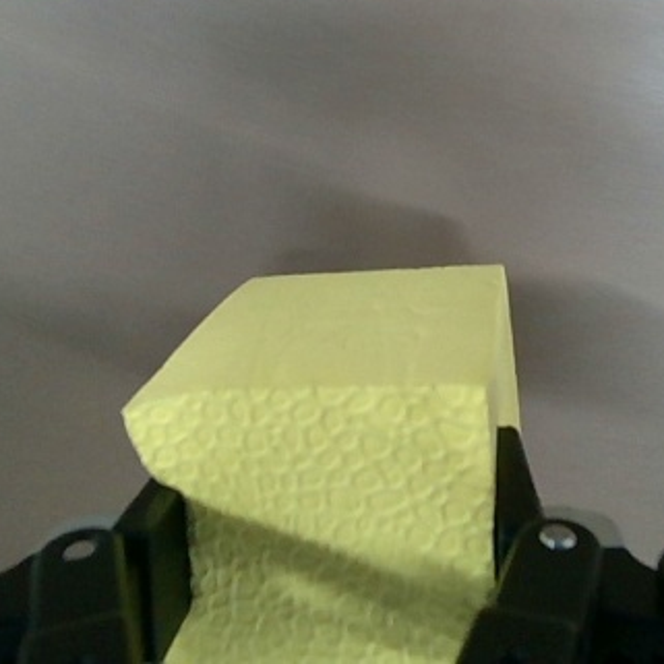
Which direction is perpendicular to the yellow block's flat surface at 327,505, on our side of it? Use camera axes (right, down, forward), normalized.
[-0.21, 0.39, -0.90]
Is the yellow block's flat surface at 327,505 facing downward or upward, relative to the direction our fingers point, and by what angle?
downward by 5°
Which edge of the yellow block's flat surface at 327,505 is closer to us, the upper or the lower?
the upper edge
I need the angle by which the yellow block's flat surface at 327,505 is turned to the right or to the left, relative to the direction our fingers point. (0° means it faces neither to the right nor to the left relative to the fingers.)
to the left by 8°
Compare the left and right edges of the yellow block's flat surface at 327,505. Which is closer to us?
the right edge
